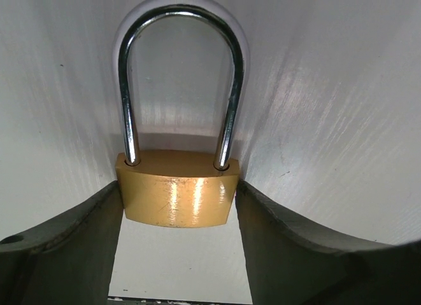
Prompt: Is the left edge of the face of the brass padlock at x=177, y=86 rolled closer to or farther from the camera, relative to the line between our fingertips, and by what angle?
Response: farther from the camera by 3 deg

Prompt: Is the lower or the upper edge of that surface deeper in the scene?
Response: the lower edge

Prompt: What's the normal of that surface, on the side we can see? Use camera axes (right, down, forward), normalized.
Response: [0.02, 0.74, -0.67]

